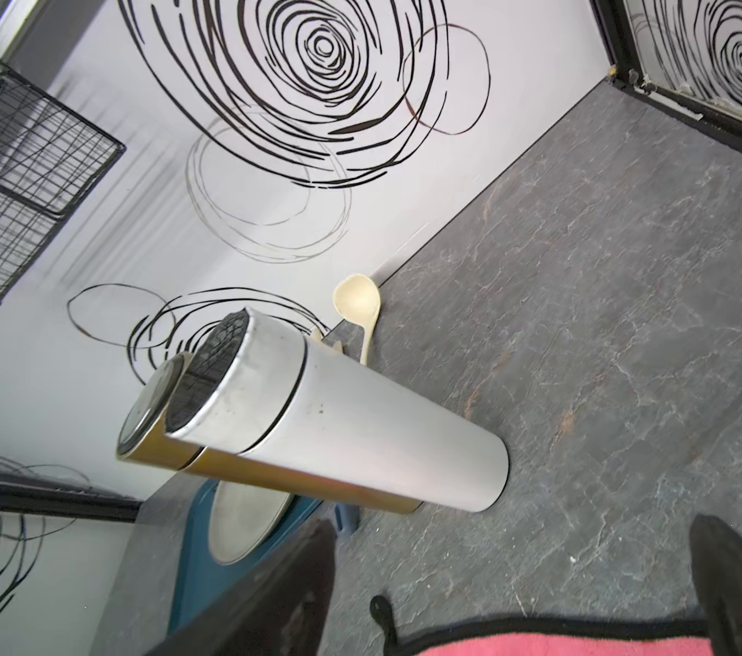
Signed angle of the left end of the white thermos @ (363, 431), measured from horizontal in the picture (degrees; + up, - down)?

21

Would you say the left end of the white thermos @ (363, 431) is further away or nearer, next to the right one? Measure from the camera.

nearer

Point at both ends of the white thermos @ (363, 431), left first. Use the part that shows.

(188, 364) and (505, 485)

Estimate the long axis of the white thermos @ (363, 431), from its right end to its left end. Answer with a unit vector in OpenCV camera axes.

(-0.74, -0.47, -0.48)

